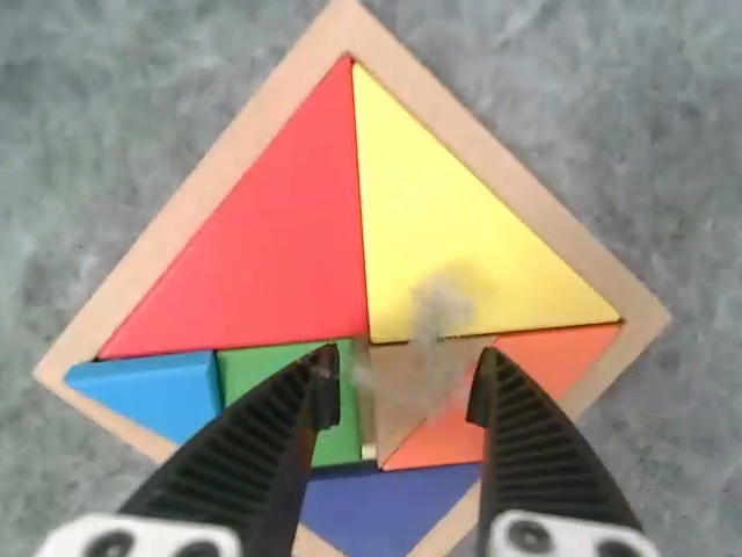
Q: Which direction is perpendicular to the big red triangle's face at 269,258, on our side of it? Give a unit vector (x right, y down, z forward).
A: (0.07, 0.23, -0.97)
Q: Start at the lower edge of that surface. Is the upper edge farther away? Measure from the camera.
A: No.
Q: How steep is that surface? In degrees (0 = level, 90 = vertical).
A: 3°.
